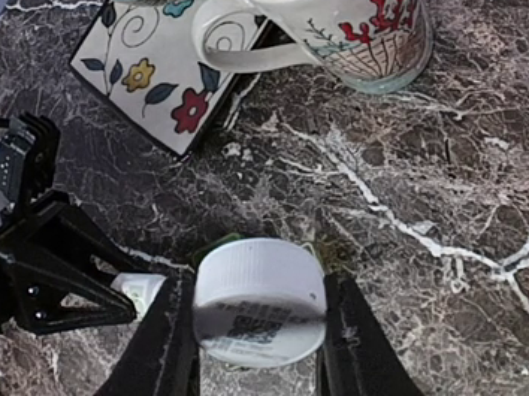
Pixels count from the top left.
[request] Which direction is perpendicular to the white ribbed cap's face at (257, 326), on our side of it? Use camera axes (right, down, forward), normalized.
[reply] (0.02, 0.62, -0.79)
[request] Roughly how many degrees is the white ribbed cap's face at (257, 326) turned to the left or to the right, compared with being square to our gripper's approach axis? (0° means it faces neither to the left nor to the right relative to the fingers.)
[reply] right by 1 degree
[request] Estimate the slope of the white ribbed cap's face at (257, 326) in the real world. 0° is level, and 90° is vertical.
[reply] 58 degrees
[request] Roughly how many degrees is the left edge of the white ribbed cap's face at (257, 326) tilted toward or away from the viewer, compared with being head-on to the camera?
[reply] toward by 1 degree
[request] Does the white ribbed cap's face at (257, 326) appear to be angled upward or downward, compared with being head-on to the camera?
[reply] down
